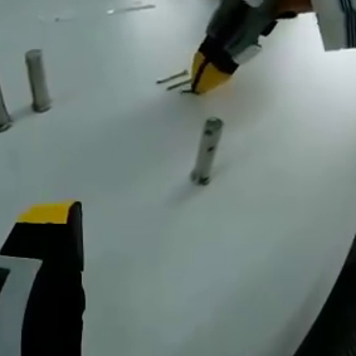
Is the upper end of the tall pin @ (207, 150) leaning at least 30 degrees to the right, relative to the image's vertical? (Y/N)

N

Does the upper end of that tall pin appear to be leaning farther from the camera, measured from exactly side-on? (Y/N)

N

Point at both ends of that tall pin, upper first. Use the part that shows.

(215, 117) and (198, 183)

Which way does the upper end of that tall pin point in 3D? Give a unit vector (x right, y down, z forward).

(0.11, -0.62, -0.78)

